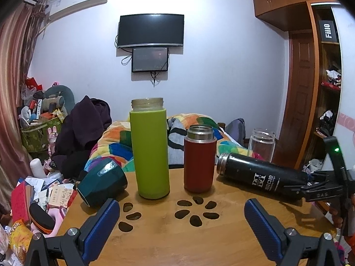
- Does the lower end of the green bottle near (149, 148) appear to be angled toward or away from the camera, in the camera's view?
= Away from the camera.
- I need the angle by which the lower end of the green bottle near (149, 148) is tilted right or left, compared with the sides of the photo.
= Right by 5°.
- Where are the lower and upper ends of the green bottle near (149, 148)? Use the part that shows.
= (155, 199) and (145, 98)
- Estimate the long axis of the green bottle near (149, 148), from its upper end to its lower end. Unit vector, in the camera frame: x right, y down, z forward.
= x=0.02, y=0.97, z=0.25
